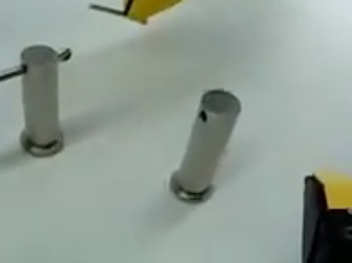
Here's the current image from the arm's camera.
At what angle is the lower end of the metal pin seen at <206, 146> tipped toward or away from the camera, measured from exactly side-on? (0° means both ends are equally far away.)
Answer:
away from the camera by 45 deg
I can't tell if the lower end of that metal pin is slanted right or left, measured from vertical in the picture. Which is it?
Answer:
left
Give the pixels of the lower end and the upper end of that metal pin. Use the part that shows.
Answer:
<184, 200> and <225, 91>
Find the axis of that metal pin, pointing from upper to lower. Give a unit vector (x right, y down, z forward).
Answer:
x=-0.19, y=0.70, z=0.68
